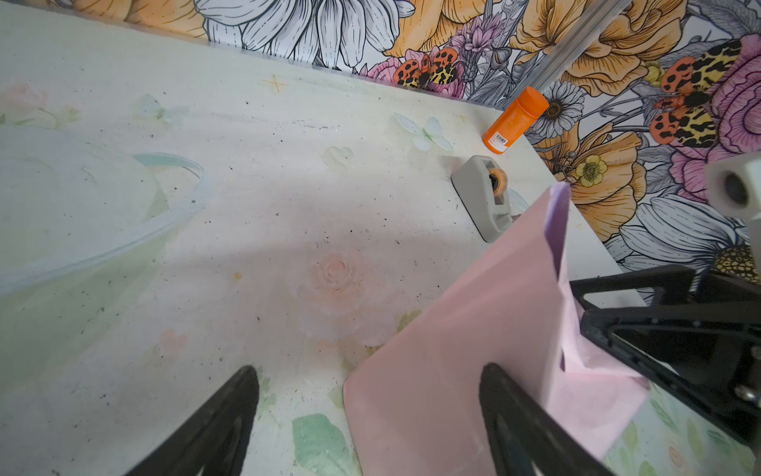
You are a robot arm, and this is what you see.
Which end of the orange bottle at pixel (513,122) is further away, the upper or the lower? lower
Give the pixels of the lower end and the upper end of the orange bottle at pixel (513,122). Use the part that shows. (489,149) and (540,93)
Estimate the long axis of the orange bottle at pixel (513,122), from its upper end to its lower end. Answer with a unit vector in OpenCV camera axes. x=-0.43, y=0.51, z=0.75
